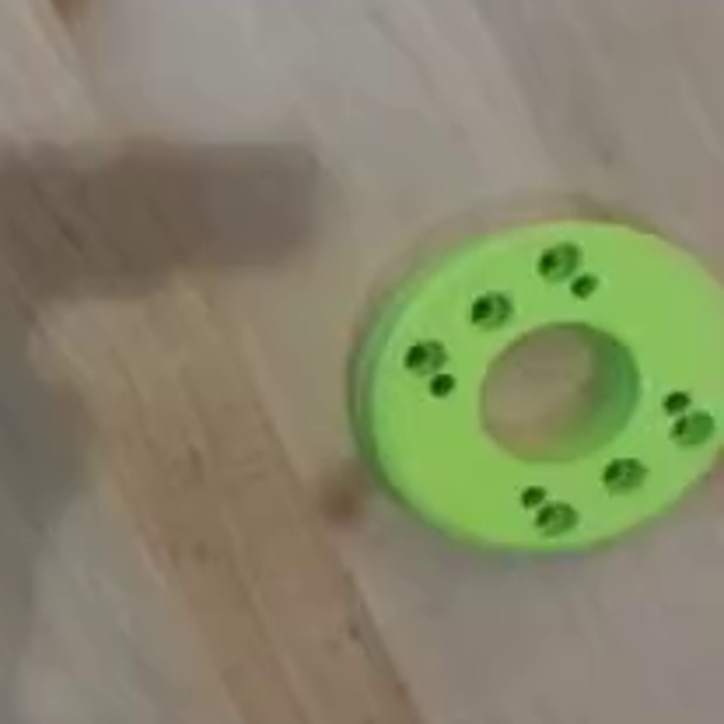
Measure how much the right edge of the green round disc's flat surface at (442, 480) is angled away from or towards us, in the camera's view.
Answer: away by 22 deg
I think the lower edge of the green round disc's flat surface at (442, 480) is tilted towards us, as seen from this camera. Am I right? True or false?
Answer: false
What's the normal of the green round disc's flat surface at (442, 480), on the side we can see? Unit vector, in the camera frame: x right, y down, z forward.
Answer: [0.33, 0.12, -0.94]
